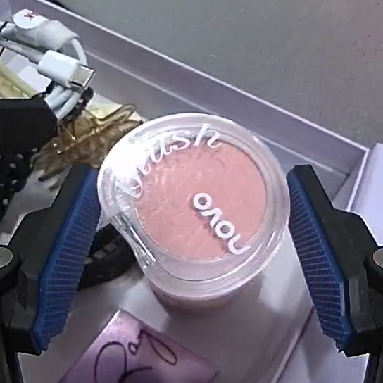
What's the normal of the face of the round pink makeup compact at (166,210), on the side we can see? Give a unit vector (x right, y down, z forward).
[-0.03, -0.34, -0.94]

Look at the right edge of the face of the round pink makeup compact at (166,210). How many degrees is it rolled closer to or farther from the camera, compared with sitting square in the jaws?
closer by 2 degrees

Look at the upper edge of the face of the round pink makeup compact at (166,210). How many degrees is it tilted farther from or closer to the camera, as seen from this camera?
farther by 17 degrees

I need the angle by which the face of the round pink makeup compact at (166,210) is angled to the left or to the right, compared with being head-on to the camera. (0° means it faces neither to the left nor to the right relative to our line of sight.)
left by 5 degrees

